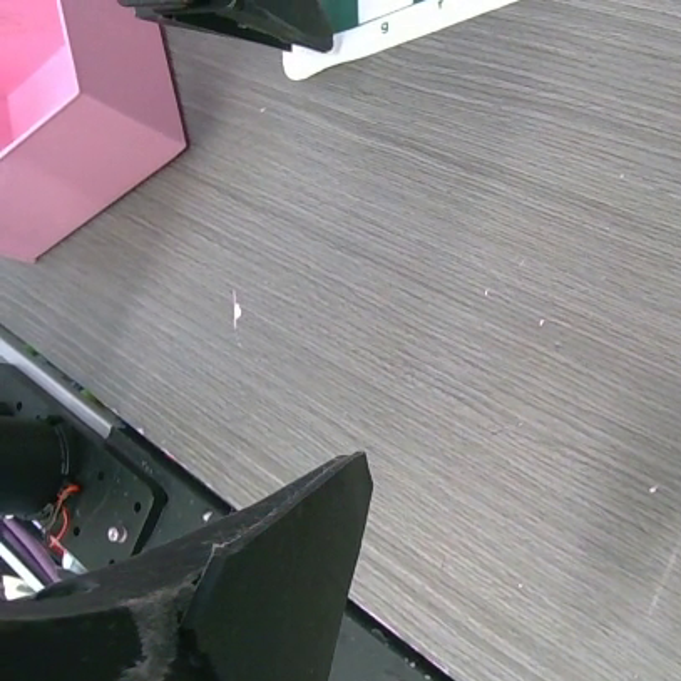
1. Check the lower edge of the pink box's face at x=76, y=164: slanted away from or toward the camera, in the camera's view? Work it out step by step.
Normal (right, down, forward): (0.24, 0.91, -0.35)
Result: Away from the camera
